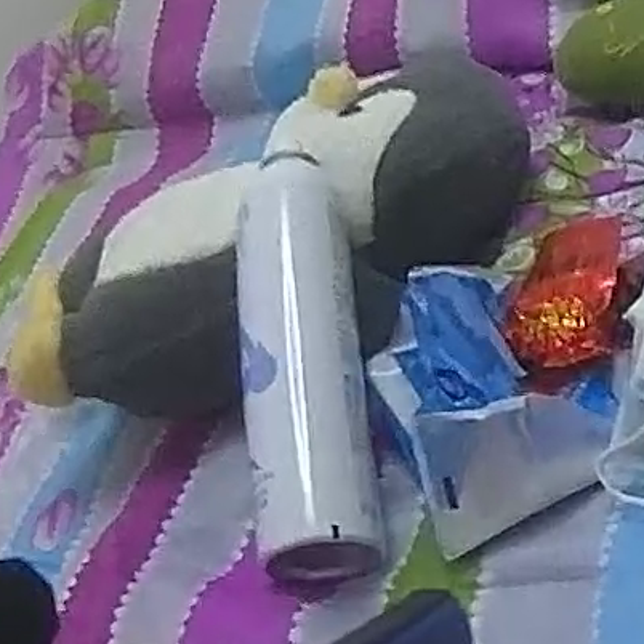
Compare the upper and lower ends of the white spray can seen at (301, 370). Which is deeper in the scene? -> Upper
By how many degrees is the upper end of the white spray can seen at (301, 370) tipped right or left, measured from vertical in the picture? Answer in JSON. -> {"direction": "left", "degrees": 6}
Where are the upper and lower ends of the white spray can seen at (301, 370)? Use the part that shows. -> (285, 151) and (329, 588)
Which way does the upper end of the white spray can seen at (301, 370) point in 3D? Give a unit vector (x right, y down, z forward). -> x=-0.09, y=-0.84, z=0.53
